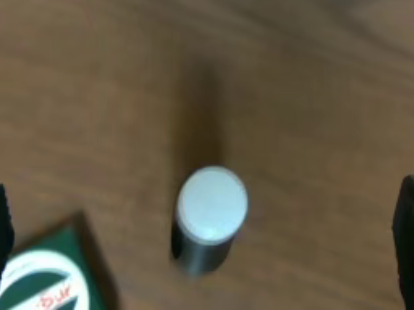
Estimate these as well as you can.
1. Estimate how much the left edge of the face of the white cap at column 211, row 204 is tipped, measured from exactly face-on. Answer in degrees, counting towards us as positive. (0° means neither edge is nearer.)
6
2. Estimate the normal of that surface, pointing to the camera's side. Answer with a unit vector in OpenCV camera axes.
[0.09, -0.21, -0.97]
